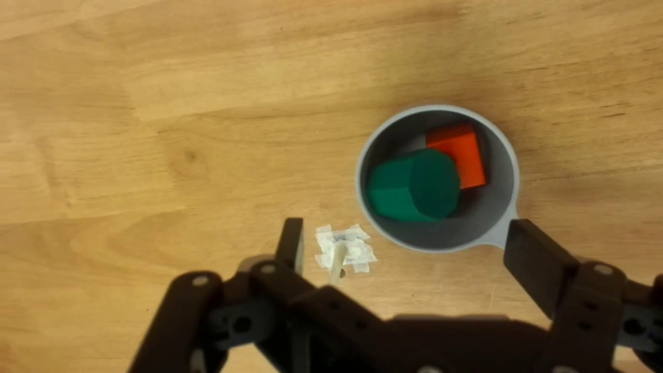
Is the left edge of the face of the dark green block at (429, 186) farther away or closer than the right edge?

closer

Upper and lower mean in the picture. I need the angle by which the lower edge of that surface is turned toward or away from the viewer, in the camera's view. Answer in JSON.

{"direction": "toward", "degrees": 4}

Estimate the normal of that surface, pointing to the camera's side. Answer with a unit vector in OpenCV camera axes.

(0.47, -0.05, -0.88)

